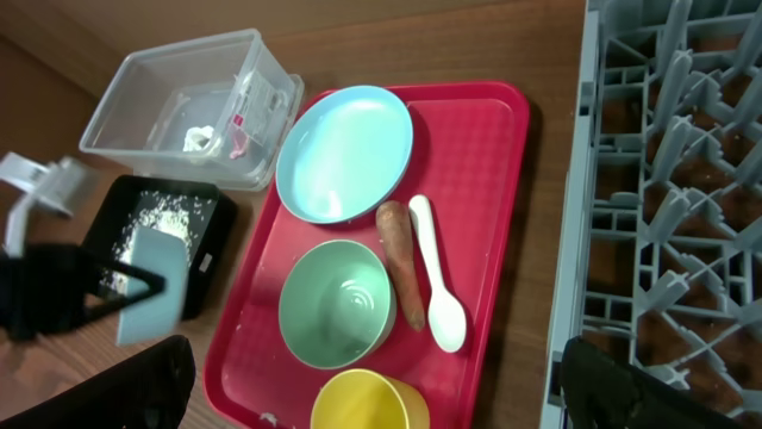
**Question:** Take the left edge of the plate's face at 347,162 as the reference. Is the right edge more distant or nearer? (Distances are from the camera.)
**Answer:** Nearer.

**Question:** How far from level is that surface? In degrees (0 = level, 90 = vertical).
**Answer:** 1°.

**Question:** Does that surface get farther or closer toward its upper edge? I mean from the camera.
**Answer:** Farther.

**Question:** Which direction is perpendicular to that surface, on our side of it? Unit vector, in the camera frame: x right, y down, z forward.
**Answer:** [-0.42, -0.35, -0.84]

